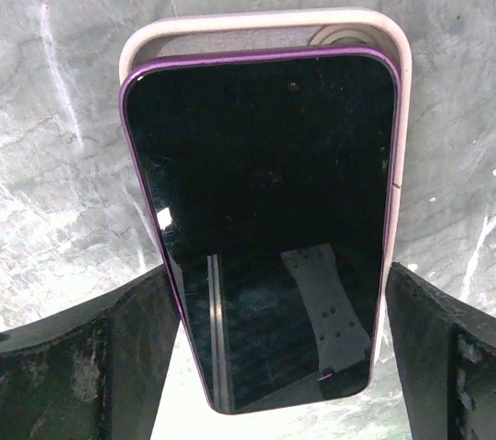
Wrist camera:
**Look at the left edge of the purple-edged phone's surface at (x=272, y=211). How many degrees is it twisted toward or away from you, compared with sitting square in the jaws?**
6° toward

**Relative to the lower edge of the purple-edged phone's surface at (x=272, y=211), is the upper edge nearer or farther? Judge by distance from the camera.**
Nearer

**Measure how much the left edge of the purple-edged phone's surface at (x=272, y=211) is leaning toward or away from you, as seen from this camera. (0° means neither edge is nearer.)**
3° toward

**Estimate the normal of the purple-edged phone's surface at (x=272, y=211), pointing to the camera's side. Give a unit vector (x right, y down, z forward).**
x=-0.01, y=0.52, z=-0.85

